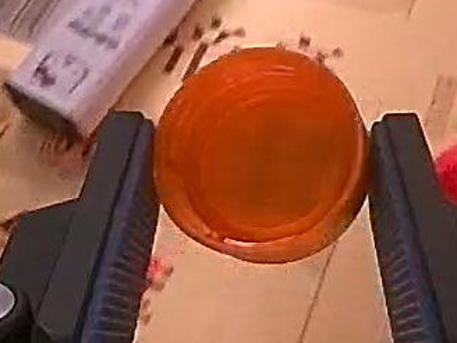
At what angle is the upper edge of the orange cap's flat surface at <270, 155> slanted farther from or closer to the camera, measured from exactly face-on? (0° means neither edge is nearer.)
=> Farther by 7 degrees.
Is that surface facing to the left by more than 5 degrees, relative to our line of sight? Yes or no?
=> Yes.
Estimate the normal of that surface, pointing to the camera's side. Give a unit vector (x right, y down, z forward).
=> (-0.29, -0.09, -0.95)
